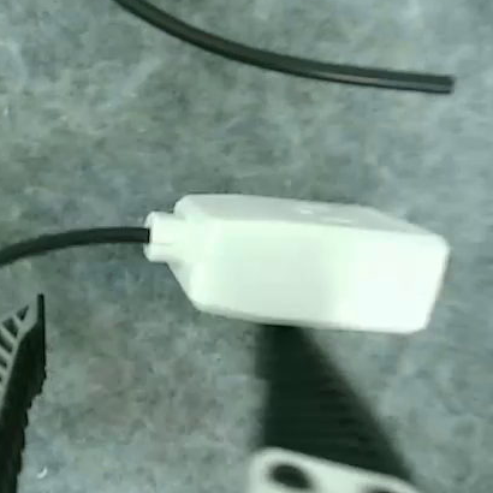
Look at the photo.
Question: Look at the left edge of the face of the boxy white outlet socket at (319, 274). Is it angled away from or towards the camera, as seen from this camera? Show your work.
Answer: Normal (right, down, forward): (0.22, 0.19, -0.96)
Result: towards the camera

